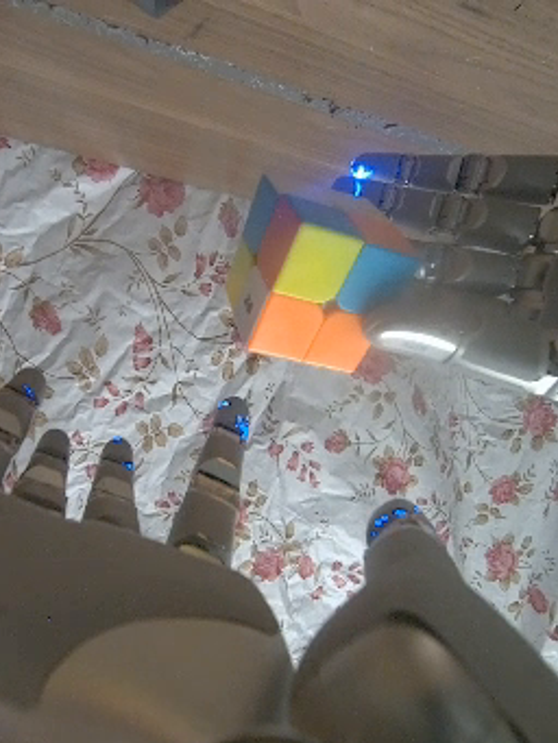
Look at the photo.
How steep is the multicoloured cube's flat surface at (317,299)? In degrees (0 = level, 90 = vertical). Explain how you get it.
Normal (right, down, forward): x=0.23, y=0.57, z=-0.79
Up: x=-0.14, y=0.99, z=0.01
Result: 59 degrees
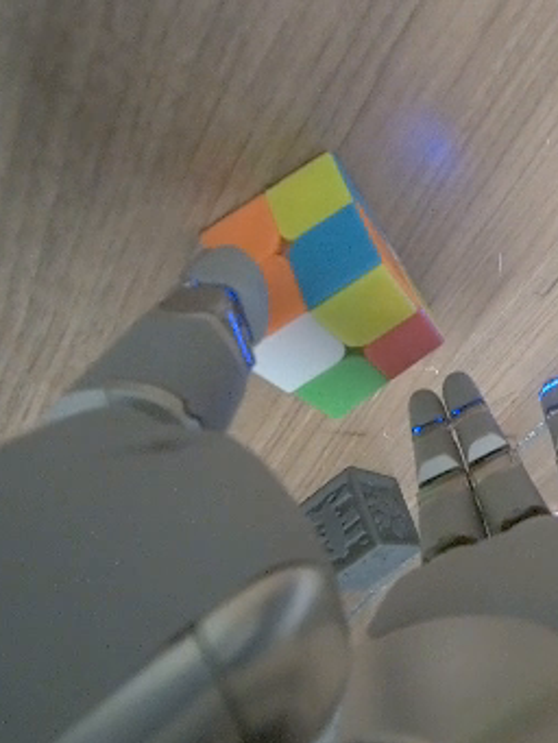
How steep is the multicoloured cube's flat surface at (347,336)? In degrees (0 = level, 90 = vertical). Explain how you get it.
Normal (right, down, forward): x=0.22, y=0.73, z=-0.64
Up: x=0.24, y=0.75, z=-0.62
Result: 2 degrees
